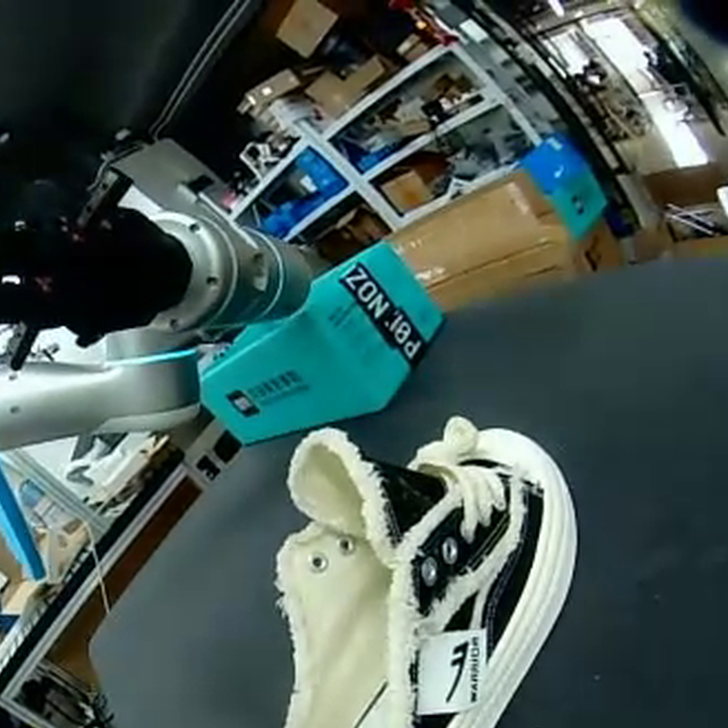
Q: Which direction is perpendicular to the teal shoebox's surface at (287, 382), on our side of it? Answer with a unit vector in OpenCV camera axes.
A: x=-0.44, y=0.59, z=-0.68
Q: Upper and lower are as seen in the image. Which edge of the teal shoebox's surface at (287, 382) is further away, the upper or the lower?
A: Lower.
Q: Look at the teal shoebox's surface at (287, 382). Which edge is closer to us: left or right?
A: Right.
